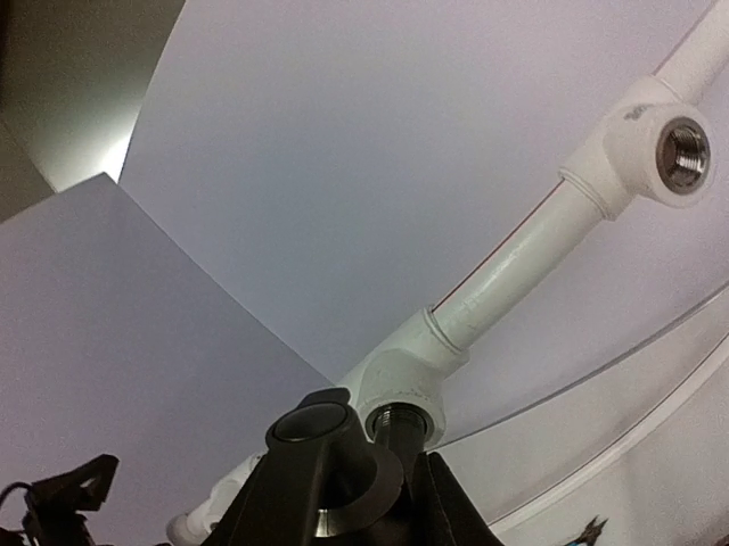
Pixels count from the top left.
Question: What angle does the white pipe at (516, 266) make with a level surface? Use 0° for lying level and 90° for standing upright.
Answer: 1°.

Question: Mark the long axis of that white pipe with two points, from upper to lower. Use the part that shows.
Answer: (584, 193) and (446, 336)

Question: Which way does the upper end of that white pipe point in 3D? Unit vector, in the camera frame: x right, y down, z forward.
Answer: (0.66, -0.71, -0.25)

